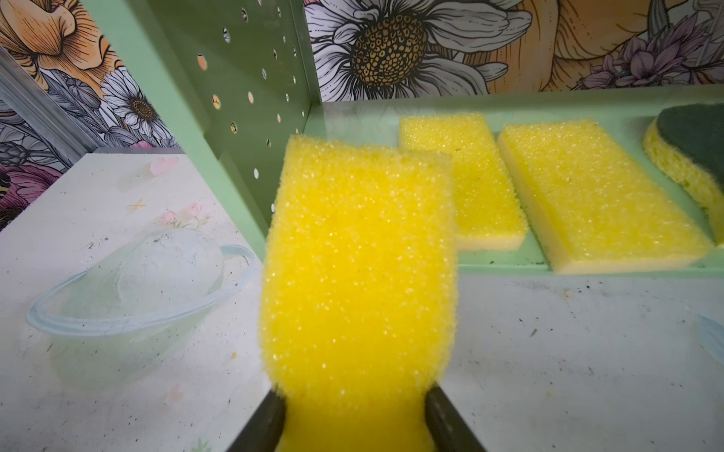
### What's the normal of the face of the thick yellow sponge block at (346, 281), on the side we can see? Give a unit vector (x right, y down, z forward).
(0.02, -0.33, -0.94)

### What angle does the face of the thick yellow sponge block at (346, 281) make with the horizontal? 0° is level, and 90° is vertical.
20 deg

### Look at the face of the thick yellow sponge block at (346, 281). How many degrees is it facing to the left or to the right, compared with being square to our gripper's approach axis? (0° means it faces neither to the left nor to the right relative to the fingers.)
1 deg to the left

